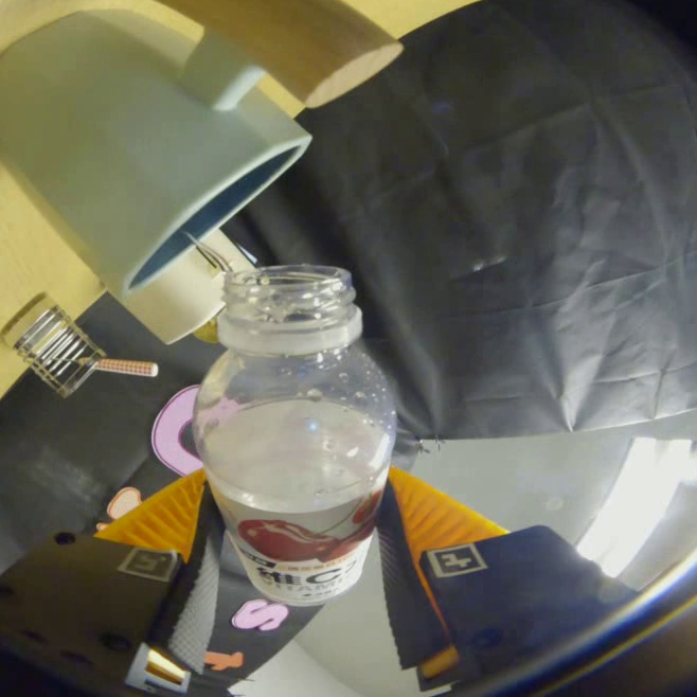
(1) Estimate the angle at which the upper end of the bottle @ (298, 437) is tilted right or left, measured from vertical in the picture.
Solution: 2° left
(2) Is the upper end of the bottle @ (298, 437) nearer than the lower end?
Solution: Yes
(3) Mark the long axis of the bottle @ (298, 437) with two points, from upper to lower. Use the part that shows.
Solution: (292, 265) and (306, 605)
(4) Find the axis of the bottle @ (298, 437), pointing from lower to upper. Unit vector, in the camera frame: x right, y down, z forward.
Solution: [-0.01, -0.99, -0.12]
